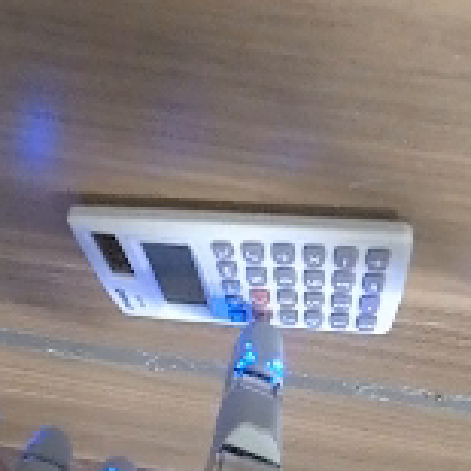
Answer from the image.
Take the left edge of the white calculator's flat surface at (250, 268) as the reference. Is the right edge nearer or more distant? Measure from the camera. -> Nearer
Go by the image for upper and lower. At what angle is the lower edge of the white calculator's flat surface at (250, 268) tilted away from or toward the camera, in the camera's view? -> 63° away
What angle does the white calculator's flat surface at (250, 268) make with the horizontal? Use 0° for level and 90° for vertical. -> 0°
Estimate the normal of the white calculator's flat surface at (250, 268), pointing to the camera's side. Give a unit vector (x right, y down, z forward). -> x=-0.13, y=0.87, z=-0.48
